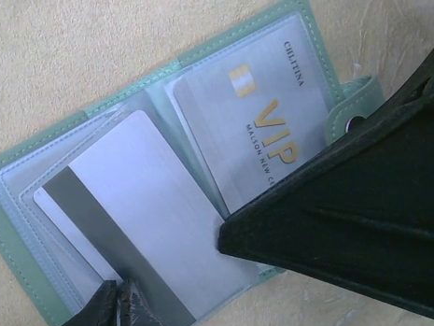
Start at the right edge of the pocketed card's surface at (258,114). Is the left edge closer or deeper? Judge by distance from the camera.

closer

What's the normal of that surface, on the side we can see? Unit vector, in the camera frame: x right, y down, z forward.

x=0.27, y=-0.09, z=-0.96

